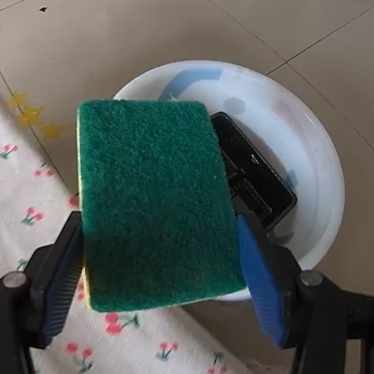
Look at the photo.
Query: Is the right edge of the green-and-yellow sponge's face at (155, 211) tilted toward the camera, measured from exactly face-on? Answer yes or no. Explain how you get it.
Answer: Normal (right, down, forward): (0.26, -0.30, -0.92)
Result: No
